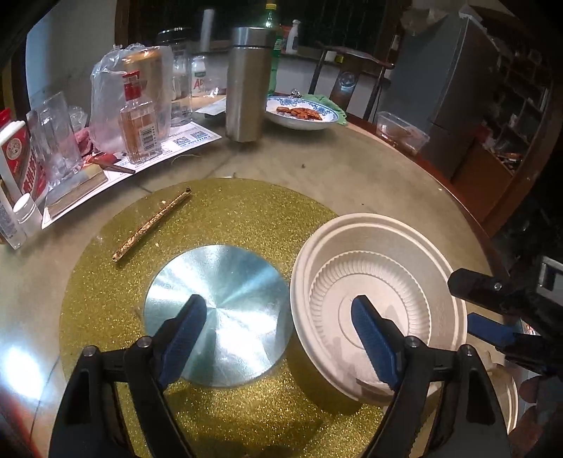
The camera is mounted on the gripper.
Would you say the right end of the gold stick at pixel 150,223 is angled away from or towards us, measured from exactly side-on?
Away
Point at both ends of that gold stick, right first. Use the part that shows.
191,189 and 113,260
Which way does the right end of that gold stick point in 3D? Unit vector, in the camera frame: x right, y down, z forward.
x=0.44, y=-0.62, z=0.65
